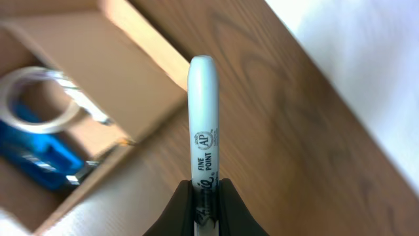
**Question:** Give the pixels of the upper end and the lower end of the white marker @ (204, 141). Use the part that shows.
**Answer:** (201, 55) and (207, 234)

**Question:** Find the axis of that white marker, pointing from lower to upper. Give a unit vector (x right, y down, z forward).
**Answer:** [-0.03, -0.98, -0.19]

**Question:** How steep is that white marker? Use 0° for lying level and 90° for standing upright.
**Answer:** 14°

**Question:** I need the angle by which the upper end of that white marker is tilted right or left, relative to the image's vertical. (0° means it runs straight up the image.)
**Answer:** 2° left

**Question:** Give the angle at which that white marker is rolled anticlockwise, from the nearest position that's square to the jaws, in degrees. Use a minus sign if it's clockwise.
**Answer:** 2

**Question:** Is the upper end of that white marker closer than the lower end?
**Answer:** yes

